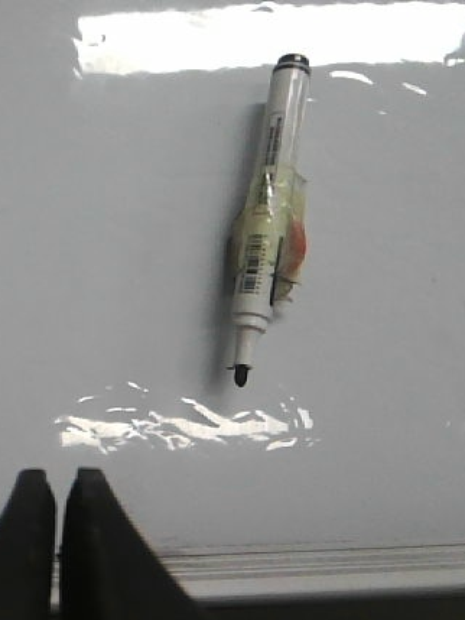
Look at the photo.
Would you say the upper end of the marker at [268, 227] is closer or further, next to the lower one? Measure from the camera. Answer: Further
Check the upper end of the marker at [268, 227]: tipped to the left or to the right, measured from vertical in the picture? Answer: To the right
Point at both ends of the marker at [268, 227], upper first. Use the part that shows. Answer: [295, 54] and [244, 387]
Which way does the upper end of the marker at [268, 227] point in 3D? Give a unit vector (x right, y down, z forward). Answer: x=0.14, y=-0.95, z=0.27
